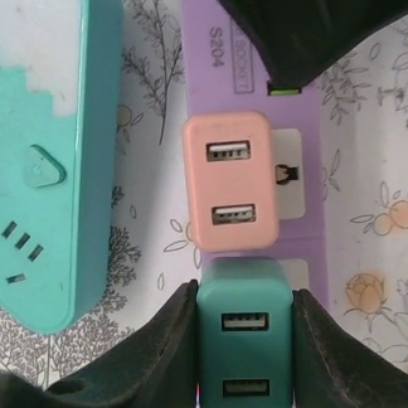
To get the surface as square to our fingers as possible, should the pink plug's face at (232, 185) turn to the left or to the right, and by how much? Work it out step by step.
Normal (right, down, forward): x=-0.06, y=0.05, z=-1.00
Fingers: x=0.07, y=-0.72, z=0.69
Result: Turn it 3° left

